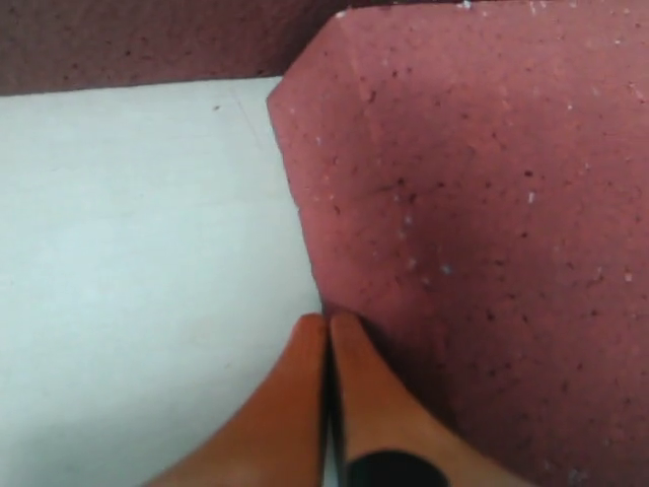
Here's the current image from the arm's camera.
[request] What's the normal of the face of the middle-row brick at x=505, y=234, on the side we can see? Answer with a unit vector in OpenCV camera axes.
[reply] [0.41, -0.13, -0.90]
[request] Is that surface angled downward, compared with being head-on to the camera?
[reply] No.
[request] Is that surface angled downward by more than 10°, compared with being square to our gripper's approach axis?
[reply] No.
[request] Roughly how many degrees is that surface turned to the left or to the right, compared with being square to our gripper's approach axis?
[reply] Right by 27°.
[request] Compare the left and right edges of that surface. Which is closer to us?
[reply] Left.
